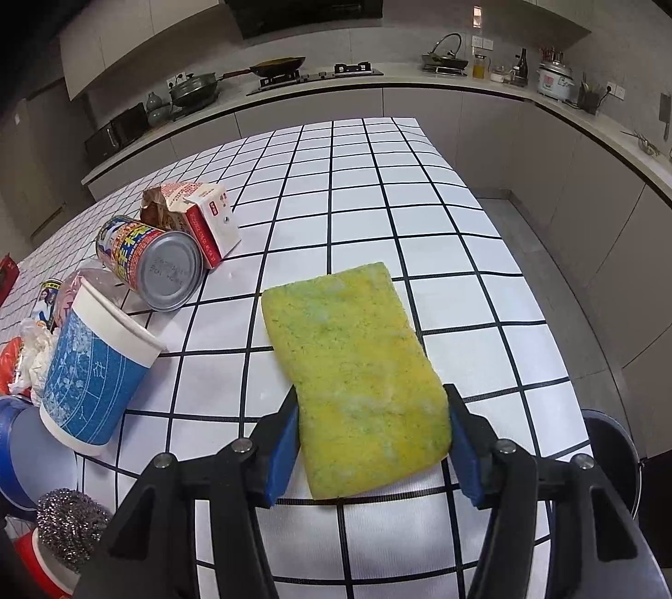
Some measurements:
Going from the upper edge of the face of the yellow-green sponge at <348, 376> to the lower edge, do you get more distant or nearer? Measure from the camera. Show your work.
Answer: Normal (right, down, forward): [-0.11, -0.58, -0.81]
Result: nearer
